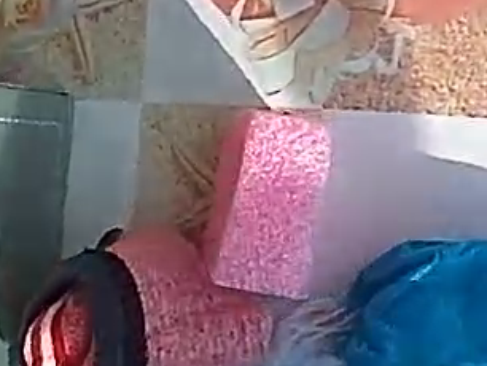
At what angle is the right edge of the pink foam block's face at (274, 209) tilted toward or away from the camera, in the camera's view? Away by 3 degrees
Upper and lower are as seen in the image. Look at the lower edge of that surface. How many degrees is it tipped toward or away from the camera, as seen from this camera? Away by 4 degrees
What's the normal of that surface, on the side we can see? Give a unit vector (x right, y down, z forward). x=0.02, y=0.04, z=-1.00
